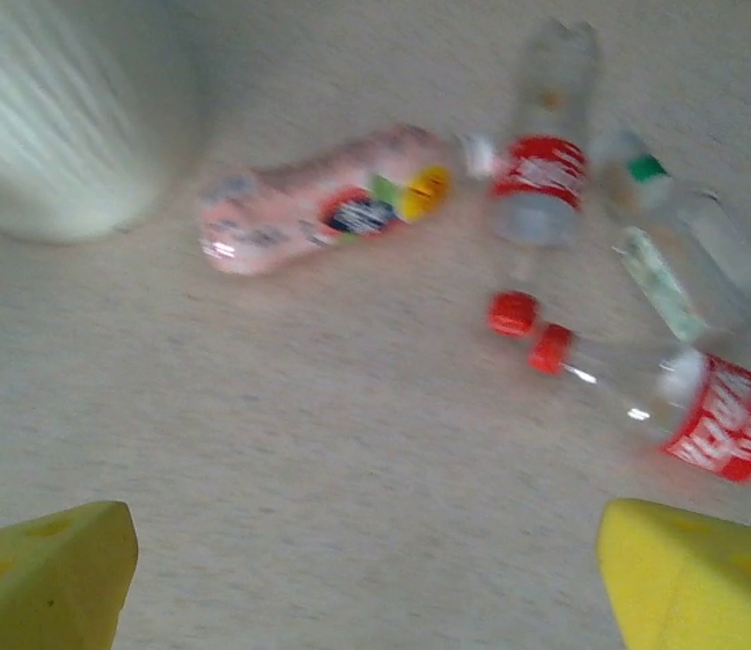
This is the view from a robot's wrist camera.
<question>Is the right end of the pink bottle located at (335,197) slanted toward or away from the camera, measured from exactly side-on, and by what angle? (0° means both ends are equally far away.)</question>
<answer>Away by 3°.</answer>
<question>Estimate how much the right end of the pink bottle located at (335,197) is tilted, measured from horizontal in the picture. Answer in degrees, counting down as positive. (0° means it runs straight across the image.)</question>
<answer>-19</answer>
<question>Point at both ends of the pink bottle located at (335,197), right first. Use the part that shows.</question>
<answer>(473,149) and (200,245)</answer>
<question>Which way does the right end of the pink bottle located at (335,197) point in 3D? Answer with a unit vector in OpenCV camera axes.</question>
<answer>x=0.94, y=-0.33, z=0.03</answer>
